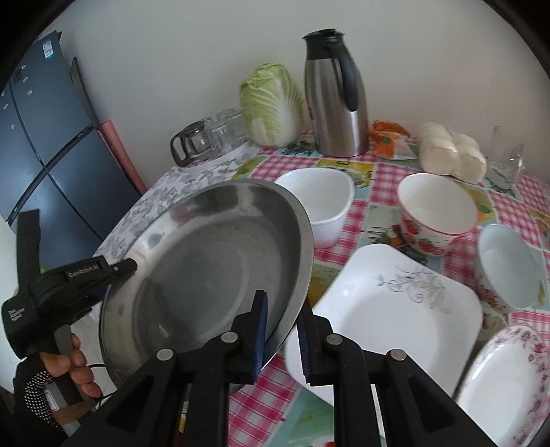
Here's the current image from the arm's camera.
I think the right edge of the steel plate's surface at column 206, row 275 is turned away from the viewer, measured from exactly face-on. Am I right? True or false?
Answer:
false
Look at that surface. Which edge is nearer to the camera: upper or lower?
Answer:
lower
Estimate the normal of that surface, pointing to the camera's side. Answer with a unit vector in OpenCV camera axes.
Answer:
[-0.33, -0.58, -0.74]
